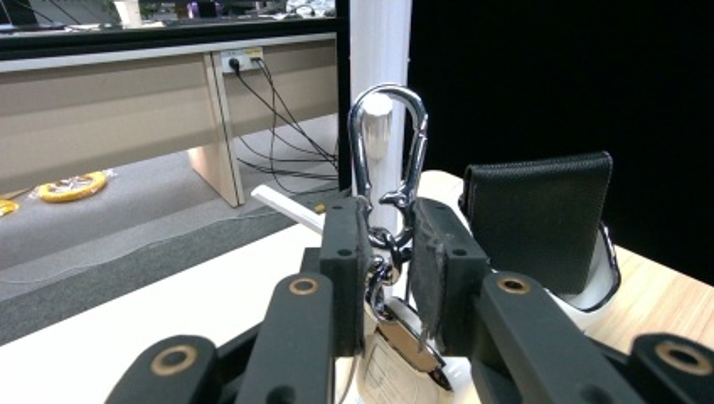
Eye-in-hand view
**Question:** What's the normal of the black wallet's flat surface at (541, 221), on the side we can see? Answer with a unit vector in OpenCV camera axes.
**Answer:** [0.09, 0.37, -0.92]

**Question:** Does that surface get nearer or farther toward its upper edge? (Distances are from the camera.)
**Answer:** Nearer.

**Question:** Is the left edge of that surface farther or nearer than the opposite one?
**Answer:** Nearer.

